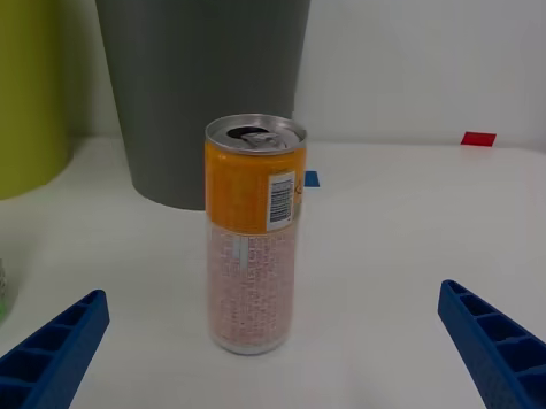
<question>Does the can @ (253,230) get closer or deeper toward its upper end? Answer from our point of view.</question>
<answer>Closer</answer>
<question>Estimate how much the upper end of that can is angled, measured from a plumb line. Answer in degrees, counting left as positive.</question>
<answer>0</answer>
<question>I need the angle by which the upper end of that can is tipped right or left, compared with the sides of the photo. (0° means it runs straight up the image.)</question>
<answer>Right by 3 deg</answer>
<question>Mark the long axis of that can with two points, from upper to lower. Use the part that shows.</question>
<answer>(258,114) and (247,354)</answer>
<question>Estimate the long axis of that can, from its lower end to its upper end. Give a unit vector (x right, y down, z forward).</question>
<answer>(0.06, -0.86, -0.50)</answer>
